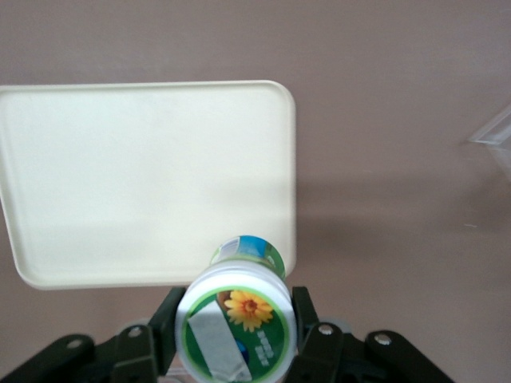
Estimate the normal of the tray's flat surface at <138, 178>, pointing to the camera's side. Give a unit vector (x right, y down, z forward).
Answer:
[0.02, 0.23, -0.97]
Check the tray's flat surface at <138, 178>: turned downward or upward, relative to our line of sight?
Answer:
Down
